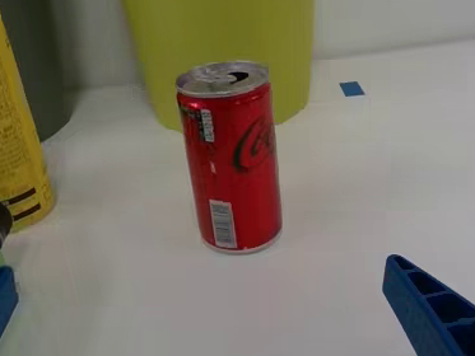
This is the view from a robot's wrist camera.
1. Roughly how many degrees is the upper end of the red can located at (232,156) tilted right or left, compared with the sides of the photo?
left by 7 degrees
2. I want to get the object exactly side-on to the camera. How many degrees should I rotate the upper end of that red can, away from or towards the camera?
turn it away from the camera by 30 degrees
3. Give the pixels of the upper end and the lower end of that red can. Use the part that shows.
(220,63) and (244,251)
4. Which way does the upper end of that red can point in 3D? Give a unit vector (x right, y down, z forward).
(-0.10, -0.85, -0.52)
